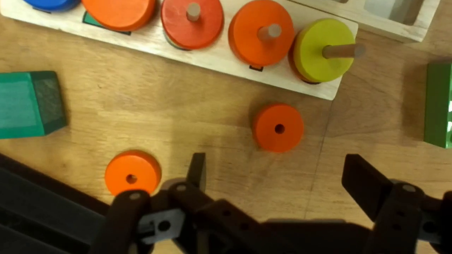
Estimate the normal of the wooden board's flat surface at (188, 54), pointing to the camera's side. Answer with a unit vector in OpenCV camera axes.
(0.09, 0.27, -0.96)
